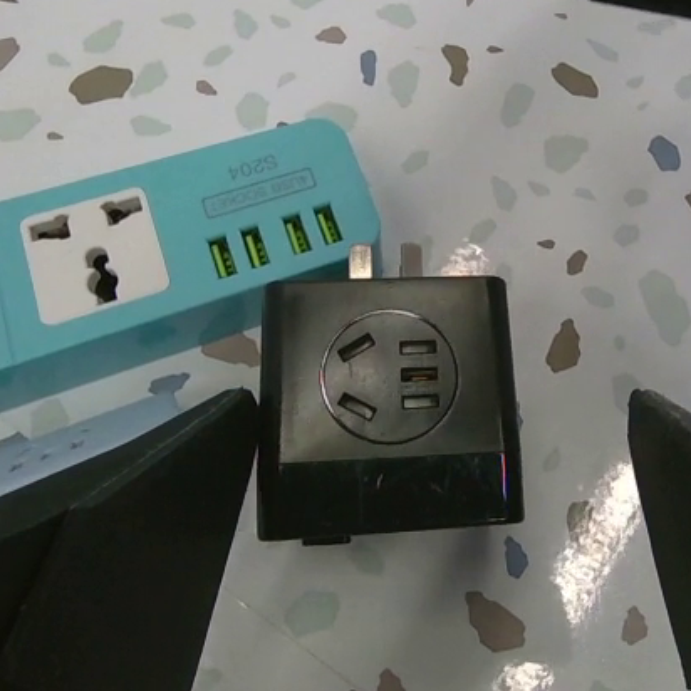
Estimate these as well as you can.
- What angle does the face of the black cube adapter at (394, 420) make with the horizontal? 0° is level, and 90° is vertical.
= 2°
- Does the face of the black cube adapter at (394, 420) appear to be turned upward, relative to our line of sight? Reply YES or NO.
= YES
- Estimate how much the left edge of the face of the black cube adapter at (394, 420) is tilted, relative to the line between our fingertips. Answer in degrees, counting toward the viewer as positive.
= 8
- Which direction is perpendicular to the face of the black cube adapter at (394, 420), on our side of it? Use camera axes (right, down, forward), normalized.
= (-0.03, -0.28, -0.96)
